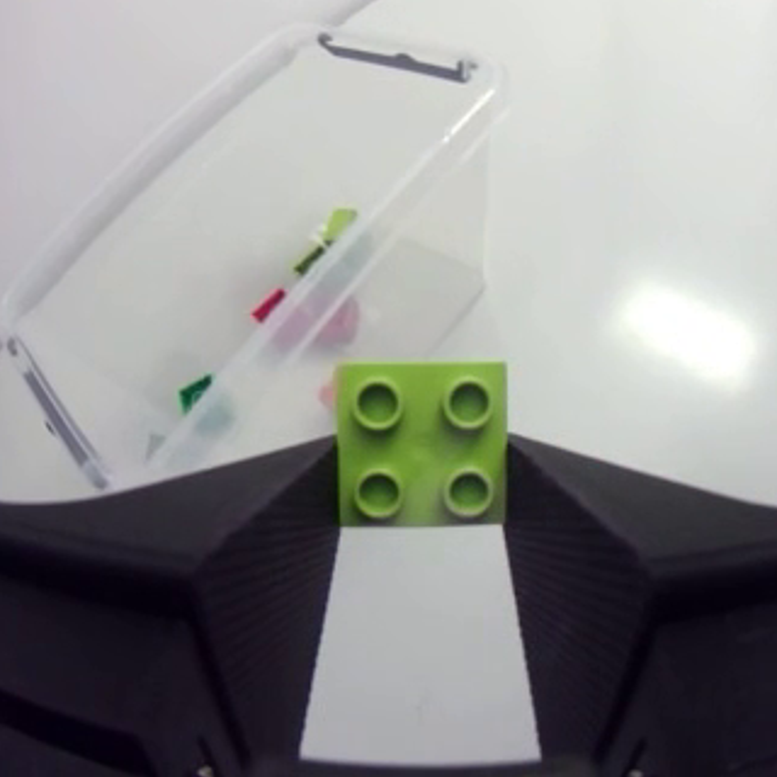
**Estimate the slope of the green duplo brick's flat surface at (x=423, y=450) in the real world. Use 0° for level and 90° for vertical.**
29 degrees.

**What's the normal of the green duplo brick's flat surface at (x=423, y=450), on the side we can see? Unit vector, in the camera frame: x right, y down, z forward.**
x=-0.05, y=0.04, z=-1.00

